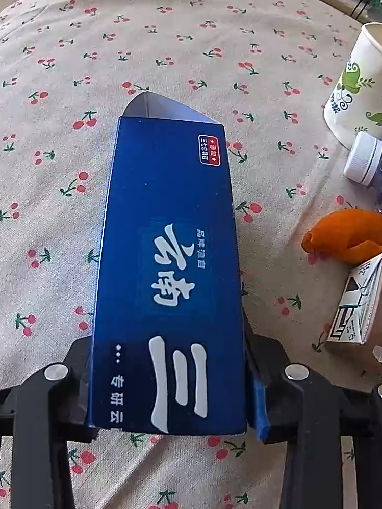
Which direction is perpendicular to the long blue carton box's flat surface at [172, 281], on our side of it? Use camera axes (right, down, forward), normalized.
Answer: (0.12, -0.31, -0.94)
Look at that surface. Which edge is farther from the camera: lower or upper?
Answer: Upper
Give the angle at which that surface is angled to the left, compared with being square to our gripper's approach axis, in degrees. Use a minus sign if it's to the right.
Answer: -5
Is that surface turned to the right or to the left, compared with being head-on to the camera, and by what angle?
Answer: 4° right
